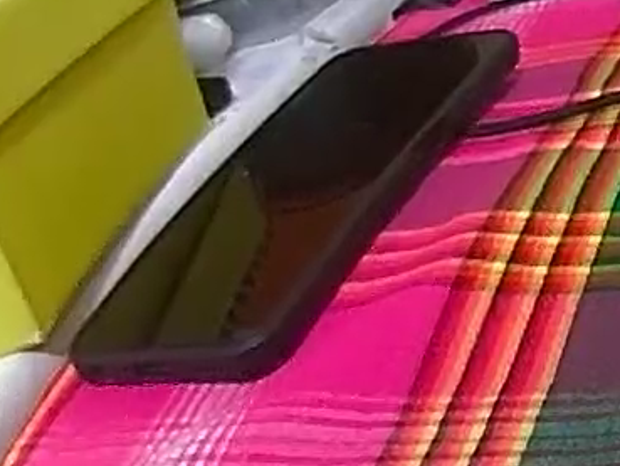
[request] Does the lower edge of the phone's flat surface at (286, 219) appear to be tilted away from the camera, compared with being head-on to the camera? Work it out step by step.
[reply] Normal (right, down, forward): [-0.37, -0.81, -0.44]
Result: Nope
